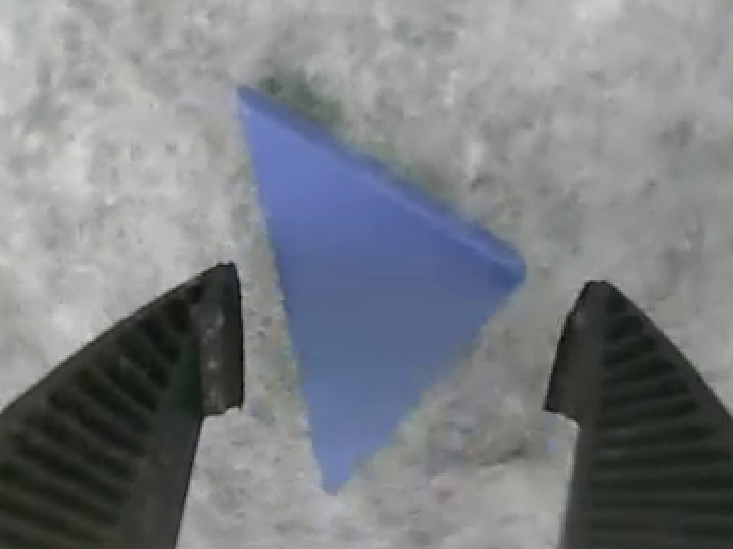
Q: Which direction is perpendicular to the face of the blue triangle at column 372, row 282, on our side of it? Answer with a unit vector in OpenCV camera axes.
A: [-0.02, 0.51, -0.86]
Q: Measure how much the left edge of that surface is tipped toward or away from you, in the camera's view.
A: 1° away from me.
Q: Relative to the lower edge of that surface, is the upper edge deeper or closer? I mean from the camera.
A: Closer.
